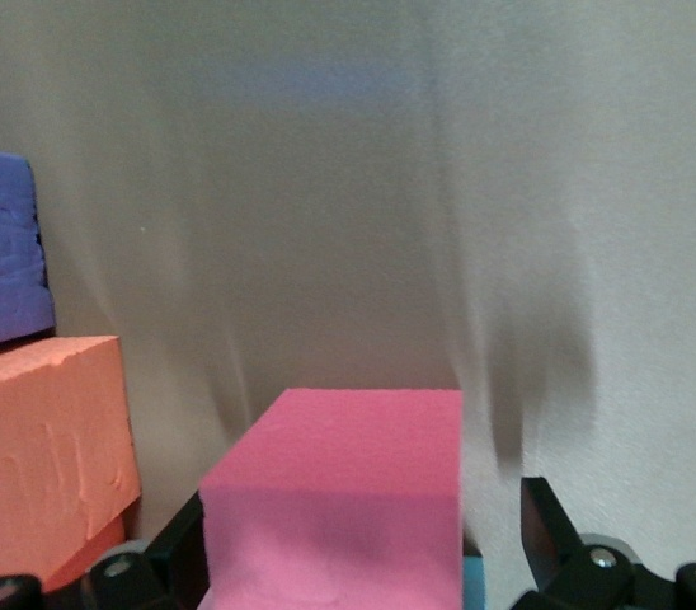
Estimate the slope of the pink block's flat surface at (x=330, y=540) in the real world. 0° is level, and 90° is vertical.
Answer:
1 degree
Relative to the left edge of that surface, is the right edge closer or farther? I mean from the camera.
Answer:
Closer
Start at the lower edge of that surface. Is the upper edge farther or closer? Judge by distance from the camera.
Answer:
Closer
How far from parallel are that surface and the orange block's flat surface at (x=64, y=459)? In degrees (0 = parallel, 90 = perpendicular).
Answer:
89 degrees
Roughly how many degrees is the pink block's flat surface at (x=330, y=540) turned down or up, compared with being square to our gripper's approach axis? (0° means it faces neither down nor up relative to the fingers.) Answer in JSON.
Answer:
{"direction": "down", "degrees": 2}
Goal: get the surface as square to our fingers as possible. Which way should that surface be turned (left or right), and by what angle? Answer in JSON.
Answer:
{"turn": "right", "degrees": 6}
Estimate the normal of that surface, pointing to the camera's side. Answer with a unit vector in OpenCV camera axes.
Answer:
(-0.22, 0.15, -0.96)
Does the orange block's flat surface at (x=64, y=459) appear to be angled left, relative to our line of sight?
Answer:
Nope
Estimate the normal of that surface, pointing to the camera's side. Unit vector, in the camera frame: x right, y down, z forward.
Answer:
(0.97, -0.04, -0.24)
